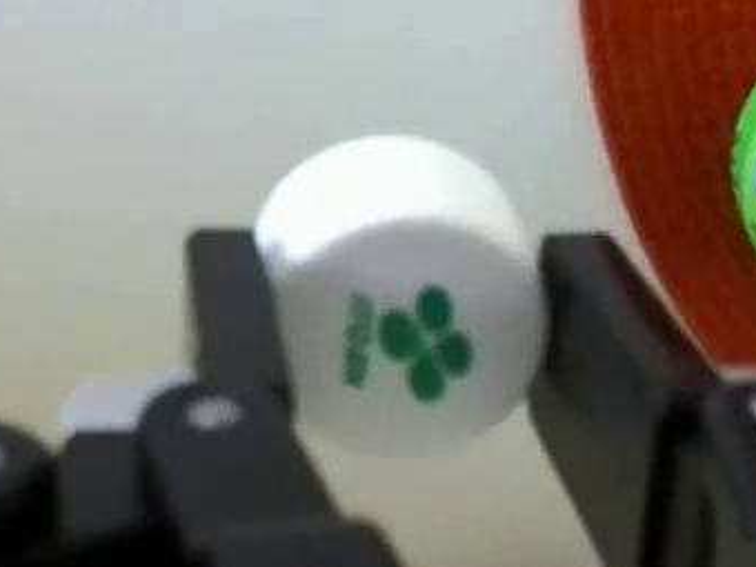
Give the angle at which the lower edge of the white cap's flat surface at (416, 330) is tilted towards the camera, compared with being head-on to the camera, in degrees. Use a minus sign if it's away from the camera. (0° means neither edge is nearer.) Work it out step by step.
Normal (right, down, forward): x=0.12, y=0.42, z=-0.90
Result: -27
